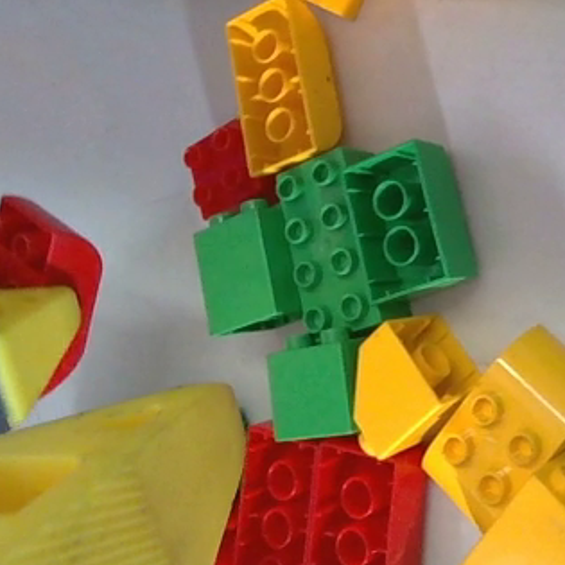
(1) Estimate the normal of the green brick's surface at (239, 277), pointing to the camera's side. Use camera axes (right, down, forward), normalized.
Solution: (-0.67, 0.02, -0.74)
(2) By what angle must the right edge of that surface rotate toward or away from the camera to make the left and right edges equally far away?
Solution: Turn it 45 degrees away from the camera
